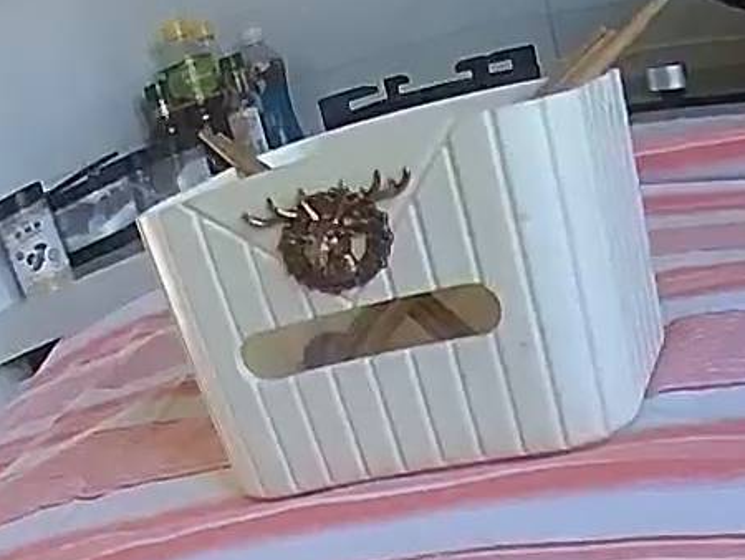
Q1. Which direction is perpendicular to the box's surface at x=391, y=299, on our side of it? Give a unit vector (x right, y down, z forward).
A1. x=-0.34, y=0.30, z=-0.89

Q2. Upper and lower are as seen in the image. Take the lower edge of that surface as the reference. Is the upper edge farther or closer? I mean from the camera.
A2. closer

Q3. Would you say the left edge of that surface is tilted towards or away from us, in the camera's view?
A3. away

